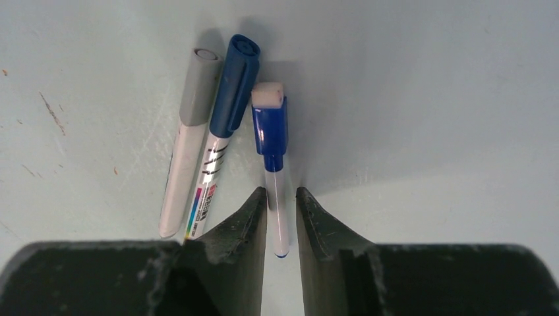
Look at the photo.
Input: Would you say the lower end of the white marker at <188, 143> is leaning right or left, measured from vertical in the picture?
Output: Left
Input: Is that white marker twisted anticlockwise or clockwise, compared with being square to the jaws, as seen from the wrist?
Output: Clockwise
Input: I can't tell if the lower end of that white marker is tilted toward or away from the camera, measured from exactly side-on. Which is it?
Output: Away
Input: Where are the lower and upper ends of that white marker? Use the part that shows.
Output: <165, 237> and <210, 51>
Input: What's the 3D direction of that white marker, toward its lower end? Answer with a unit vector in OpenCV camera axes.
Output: [-0.37, 0.73, 0.58]
